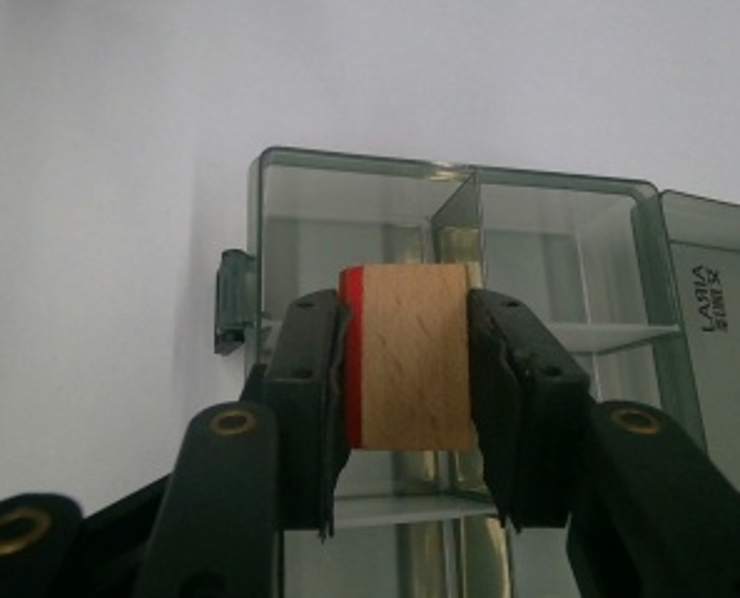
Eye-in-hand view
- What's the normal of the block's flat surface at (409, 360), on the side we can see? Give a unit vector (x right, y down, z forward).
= (0.02, -0.23, -0.97)
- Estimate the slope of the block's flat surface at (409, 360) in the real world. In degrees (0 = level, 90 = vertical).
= 13 degrees
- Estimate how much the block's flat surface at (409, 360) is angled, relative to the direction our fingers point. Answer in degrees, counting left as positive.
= 0
